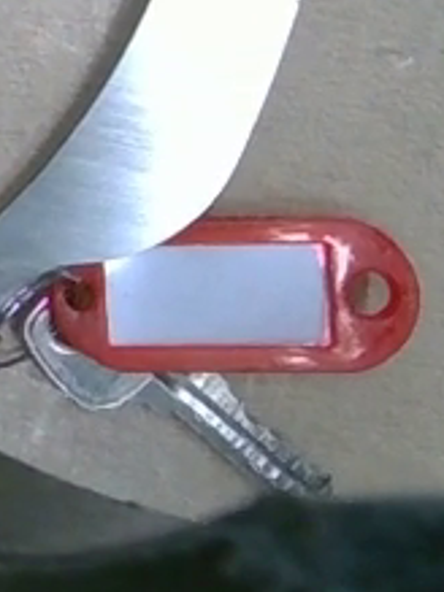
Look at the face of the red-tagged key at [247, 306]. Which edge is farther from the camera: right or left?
the right edge
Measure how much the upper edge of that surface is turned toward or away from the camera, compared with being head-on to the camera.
toward the camera by 9 deg
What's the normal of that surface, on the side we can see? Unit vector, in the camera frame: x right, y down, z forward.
x=0.42, y=0.14, z=-0.90
